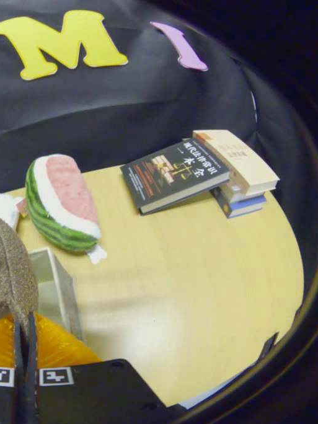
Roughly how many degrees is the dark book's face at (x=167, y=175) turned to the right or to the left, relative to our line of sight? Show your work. Normal (right, down, forward): x=-0.18, y=-0.50, z=-0.84
Result: To the left by 14 degrees
